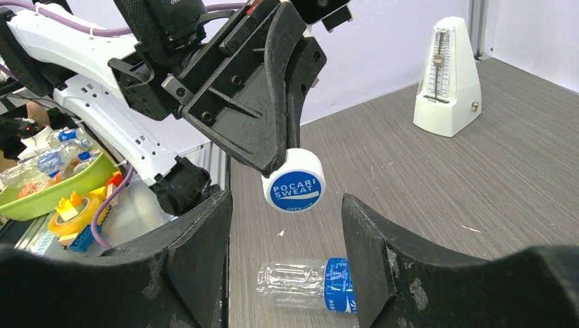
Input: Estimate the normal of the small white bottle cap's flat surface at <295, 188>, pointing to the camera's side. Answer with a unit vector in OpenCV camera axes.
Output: [0.07, 0.59, -0.81]
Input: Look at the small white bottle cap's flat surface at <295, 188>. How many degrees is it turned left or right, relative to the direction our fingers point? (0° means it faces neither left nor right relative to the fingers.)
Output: 5 deg right.
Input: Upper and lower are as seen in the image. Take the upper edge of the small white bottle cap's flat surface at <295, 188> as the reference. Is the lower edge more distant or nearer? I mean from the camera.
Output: More distant.
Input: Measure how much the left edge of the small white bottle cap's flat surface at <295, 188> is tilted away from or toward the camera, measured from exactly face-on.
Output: 7 deg toward.
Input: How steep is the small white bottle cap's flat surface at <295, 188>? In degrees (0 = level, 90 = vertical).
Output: 88 deg.
